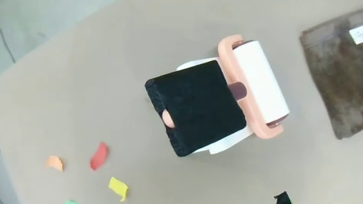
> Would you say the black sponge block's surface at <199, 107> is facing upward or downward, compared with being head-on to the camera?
Upward
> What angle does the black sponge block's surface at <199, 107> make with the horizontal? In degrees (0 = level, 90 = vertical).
41°
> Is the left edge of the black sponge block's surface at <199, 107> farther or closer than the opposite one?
Closer
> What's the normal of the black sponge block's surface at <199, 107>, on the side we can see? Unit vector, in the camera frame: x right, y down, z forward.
[0.46, -0.31, -0.83]
